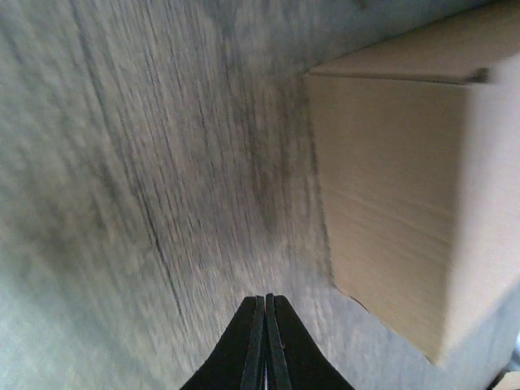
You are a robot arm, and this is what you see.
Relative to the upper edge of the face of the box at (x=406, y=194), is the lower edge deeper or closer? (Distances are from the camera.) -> deeper
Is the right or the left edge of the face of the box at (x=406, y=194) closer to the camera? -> the right edge
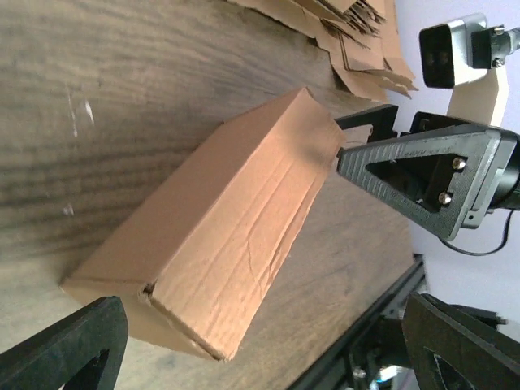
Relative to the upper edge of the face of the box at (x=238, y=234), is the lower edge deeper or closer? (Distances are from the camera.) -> closer
